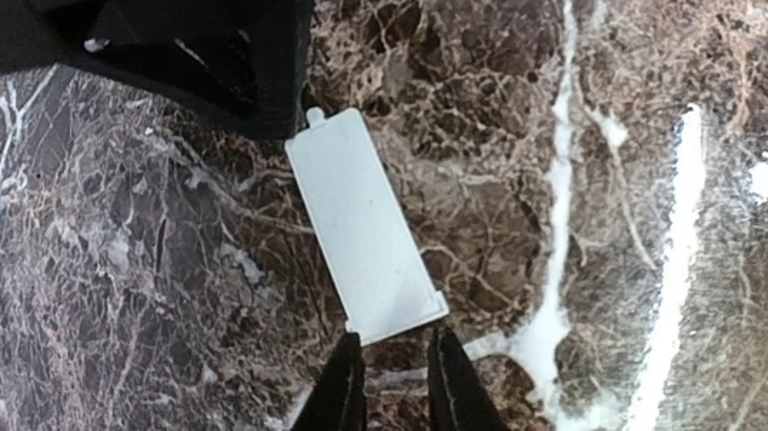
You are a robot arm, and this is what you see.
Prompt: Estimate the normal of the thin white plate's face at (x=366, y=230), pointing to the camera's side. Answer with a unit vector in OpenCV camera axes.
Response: [-0.20, -0.08, -0.98]

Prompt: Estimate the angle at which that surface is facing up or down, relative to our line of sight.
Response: Up by 3 deg

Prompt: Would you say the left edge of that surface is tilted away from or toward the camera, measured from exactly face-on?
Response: Away from the camera

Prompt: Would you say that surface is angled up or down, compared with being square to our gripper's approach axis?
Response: Up

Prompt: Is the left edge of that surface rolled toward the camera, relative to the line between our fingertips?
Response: No

